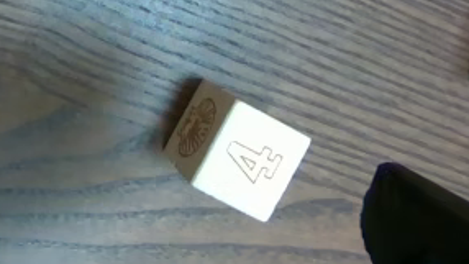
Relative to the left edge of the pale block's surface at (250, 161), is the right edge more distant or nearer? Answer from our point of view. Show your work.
Normal (right, down, forward): x=0.39, y=0.26, z=-0.88
Result: More distant

